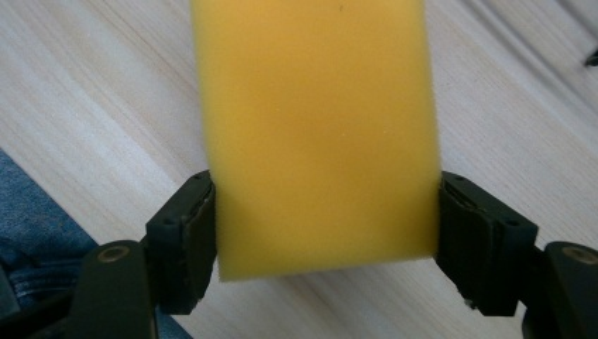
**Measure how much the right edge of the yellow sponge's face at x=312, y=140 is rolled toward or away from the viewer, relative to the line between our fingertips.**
0°

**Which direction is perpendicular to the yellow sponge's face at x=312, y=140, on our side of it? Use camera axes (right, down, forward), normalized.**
[0.01, 0.00, -1.00]

